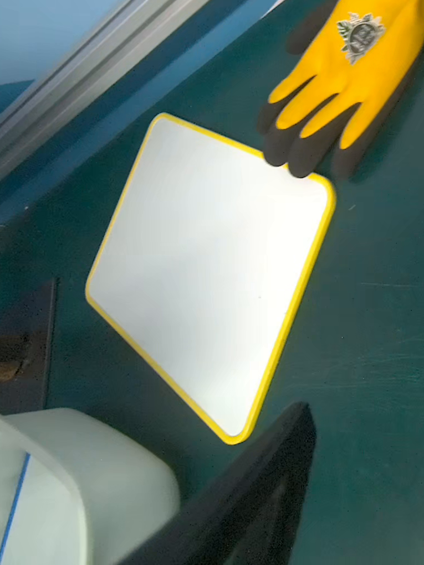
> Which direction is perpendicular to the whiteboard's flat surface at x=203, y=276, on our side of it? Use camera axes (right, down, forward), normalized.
[-0.82, -0.11, -0.56]
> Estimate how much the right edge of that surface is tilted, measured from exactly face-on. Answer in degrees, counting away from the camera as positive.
-57
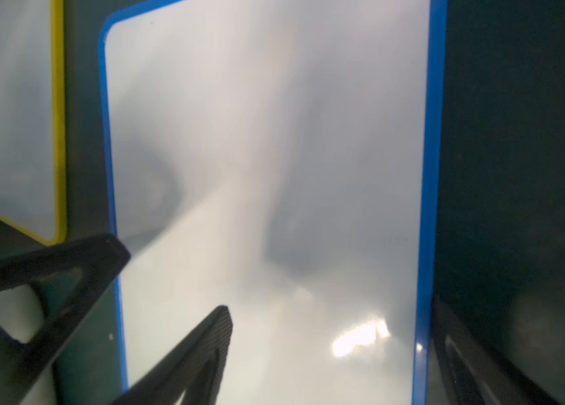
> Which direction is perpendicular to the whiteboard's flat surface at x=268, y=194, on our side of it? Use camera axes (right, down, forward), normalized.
[-0.49, 0.12, -0.86]
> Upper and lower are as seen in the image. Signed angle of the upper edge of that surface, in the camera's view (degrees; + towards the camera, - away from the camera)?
6
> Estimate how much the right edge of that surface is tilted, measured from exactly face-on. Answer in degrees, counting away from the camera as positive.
-33
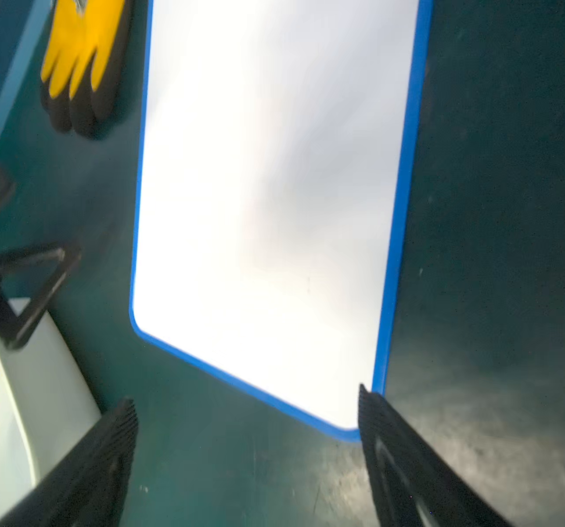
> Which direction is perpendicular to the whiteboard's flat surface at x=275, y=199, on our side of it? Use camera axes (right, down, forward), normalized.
[-0.45, 0.03, -0.89]
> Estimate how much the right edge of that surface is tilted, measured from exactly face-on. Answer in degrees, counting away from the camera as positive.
-28
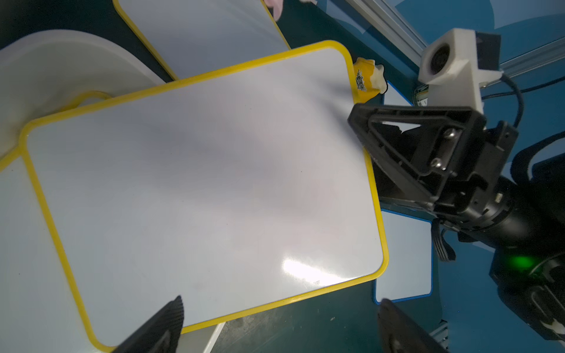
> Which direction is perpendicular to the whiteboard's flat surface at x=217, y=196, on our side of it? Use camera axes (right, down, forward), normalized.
[0.03, 0.06, -1.00]
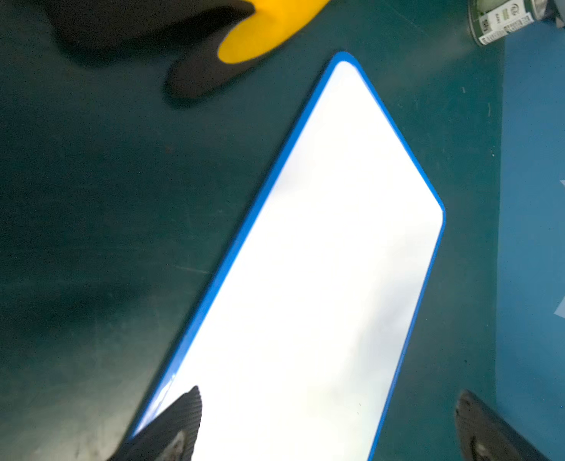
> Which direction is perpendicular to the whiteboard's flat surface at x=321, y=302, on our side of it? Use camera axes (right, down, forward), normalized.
[0.49, 0.04, -0.87]
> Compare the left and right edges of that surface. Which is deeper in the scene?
right
